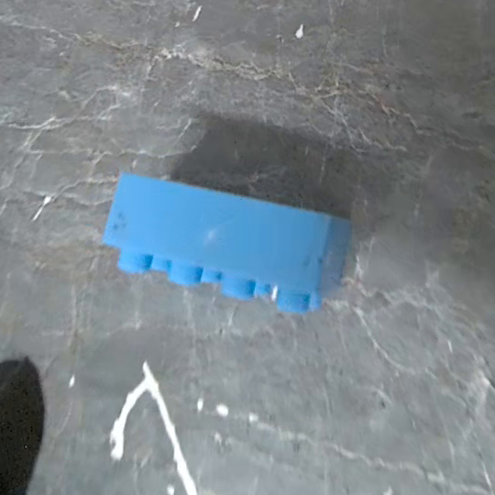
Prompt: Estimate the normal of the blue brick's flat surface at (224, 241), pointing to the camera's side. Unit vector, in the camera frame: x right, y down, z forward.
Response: (-0.33, 0.00, -0.94)

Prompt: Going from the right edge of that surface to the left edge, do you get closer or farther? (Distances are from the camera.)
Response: farther

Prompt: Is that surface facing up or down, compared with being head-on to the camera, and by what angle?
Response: 1 degree up

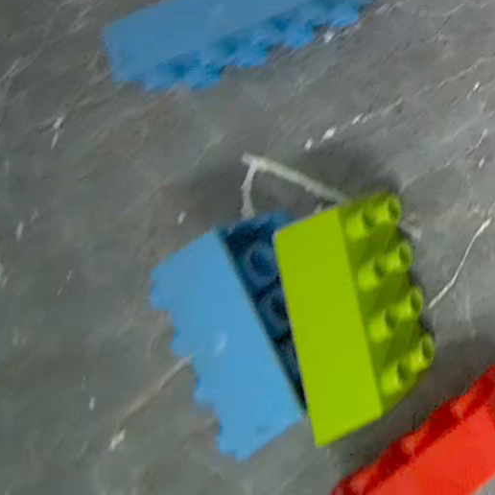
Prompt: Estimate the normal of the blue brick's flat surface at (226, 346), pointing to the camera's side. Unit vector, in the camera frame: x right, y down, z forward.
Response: (-0.55, 0.15, -0.82)

